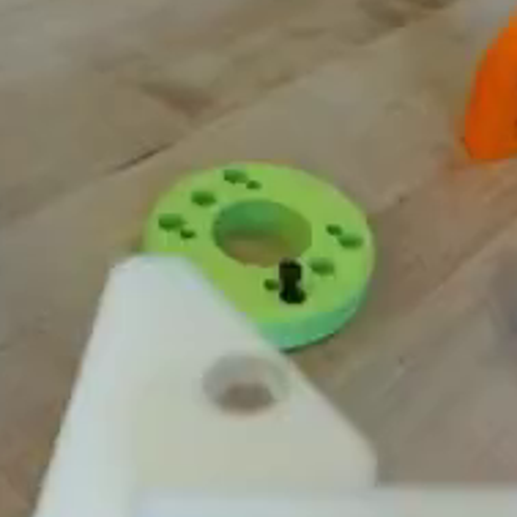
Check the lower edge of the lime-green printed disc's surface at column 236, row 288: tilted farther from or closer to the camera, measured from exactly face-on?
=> closer to the camera
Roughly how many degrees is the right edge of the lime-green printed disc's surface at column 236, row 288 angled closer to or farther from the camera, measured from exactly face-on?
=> farther from the camera by 6°
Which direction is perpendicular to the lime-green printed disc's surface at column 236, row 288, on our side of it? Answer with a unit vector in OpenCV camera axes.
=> [0.10, -0.71, -0.69]
